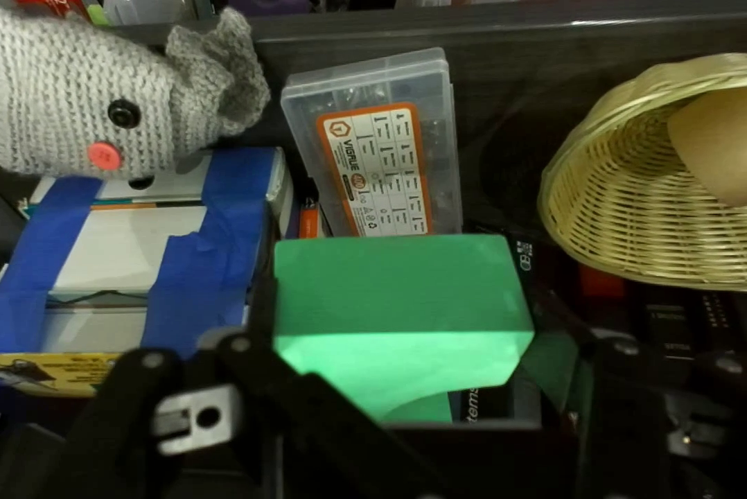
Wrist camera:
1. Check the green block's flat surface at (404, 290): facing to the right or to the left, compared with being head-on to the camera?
to the right
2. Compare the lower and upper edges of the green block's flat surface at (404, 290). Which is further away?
the upper edge
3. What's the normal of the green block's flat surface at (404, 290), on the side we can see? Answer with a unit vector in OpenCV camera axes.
[0.07, -0.66, -0.74]
